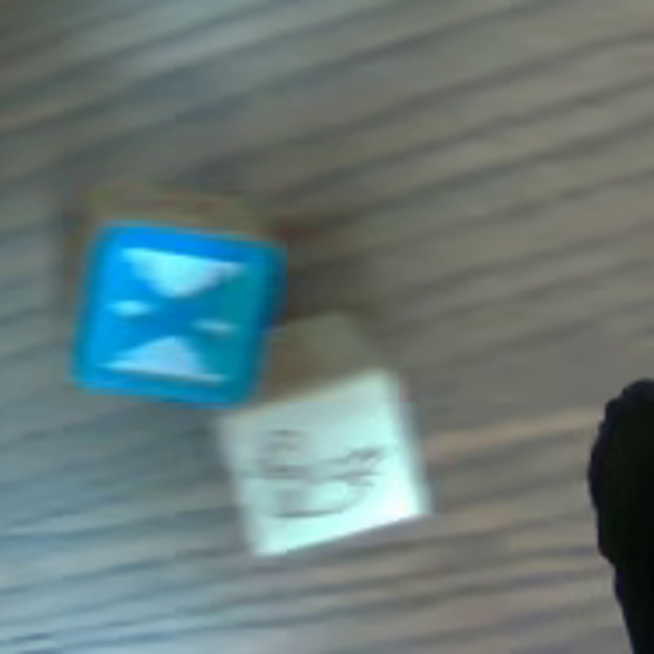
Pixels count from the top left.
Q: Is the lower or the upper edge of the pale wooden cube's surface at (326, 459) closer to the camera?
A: Upper.
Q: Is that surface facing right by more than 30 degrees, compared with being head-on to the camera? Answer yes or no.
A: No.
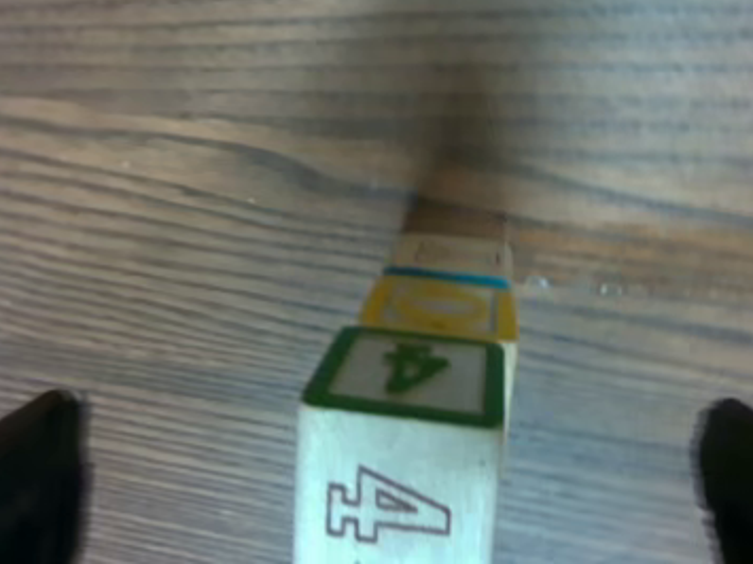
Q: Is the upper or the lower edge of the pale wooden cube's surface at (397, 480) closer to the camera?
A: Upper.
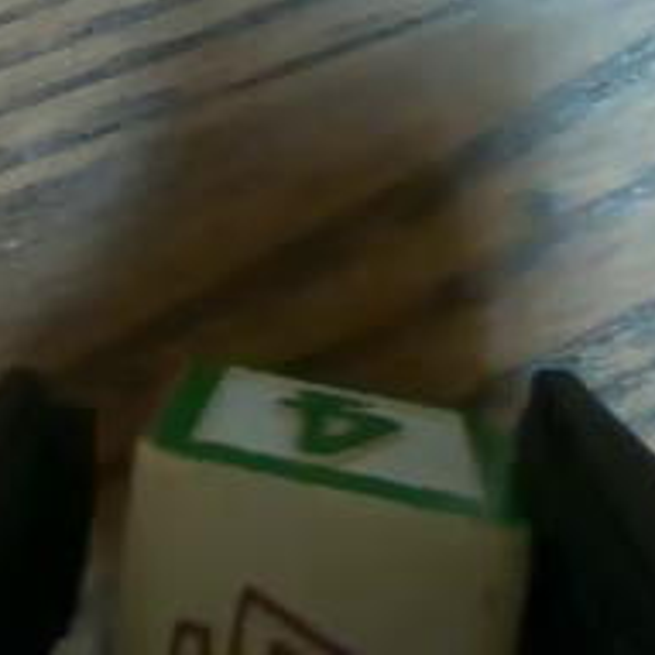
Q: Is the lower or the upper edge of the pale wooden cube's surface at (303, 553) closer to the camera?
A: Upper.
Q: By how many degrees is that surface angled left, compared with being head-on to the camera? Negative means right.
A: 4
